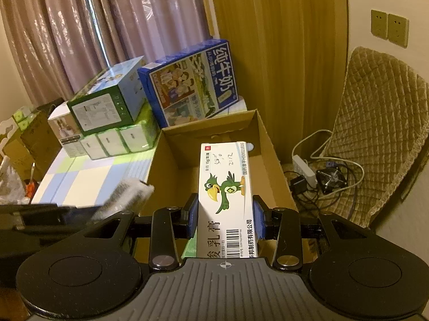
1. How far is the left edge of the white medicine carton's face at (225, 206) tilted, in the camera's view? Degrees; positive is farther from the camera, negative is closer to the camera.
4
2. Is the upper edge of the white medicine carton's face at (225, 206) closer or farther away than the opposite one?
Farther away
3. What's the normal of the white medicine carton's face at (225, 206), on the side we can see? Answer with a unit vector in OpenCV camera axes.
x=-0.11, y=-0.58, z=-0.81
